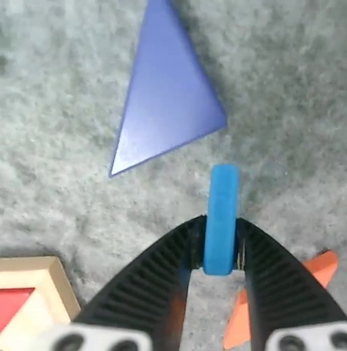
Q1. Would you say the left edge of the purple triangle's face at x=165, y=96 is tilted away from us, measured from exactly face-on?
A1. yes

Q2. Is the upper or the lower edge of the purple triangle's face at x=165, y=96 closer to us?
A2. upper

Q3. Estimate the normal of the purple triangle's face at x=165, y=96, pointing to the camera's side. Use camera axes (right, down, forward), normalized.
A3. x=-0.20, y=0.42, z=-0.88

